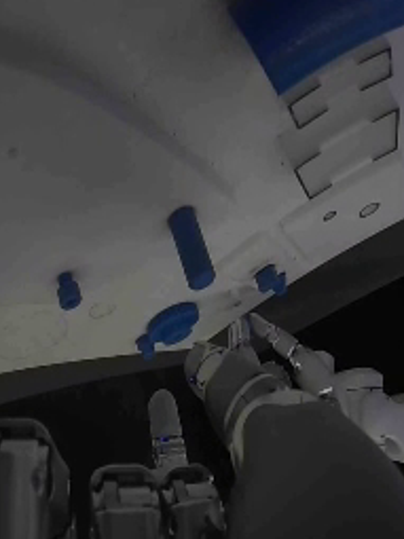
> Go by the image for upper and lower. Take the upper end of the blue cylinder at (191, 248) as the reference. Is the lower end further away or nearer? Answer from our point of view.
Nearer.
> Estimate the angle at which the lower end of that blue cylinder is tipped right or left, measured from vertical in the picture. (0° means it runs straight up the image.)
Right by 18°.
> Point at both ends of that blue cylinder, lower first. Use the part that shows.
(204, 287) and (179, 209)
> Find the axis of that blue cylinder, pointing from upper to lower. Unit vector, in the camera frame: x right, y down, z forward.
x=0.34, y=0.86, z=-0.38
